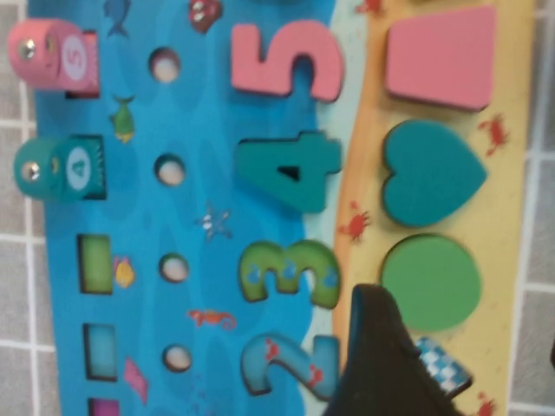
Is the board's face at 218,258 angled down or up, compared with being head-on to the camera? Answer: down
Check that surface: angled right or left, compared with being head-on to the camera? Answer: left
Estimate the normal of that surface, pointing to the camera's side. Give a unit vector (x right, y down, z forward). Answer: (-0.18, 0.14, -0.97)
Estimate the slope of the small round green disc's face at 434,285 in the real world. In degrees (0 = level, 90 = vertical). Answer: 3°
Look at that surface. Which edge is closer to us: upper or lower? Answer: upper
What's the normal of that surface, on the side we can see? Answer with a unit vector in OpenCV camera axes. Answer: (-0.16, 0.11, -0.98)
